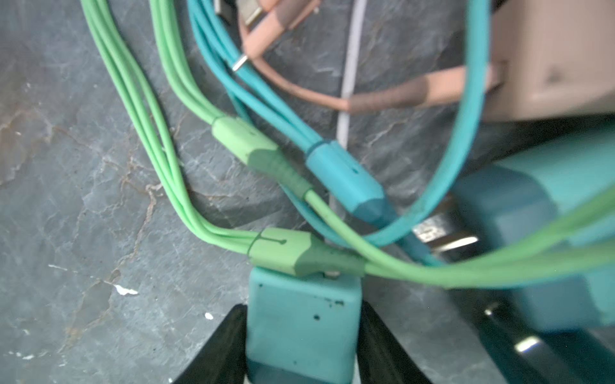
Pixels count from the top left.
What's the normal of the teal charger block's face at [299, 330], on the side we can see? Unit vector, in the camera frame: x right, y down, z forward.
x=-0.17, y=0.10, z=-0.98

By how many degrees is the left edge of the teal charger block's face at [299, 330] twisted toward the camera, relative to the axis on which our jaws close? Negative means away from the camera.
-12

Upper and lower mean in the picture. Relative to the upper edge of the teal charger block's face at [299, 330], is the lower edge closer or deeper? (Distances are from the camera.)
deeper

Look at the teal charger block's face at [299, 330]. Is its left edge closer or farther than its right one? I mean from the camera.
farther

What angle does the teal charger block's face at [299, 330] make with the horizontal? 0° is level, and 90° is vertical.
6 deg

